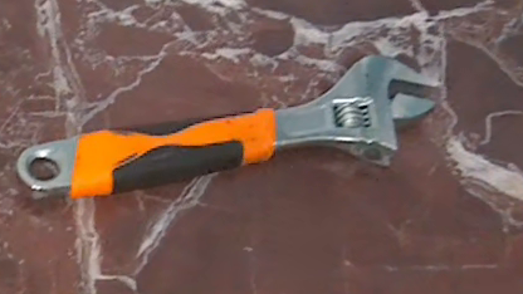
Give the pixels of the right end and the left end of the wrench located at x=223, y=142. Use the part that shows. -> x=441, y=99 and x=19, y=182
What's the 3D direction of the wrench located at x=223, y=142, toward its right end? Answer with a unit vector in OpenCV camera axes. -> (0.87, -0.16, 0.47)
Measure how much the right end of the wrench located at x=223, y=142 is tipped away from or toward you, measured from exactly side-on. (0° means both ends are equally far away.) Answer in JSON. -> {"direction": "away", "degrees": 27}
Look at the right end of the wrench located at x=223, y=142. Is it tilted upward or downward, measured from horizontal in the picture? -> Up
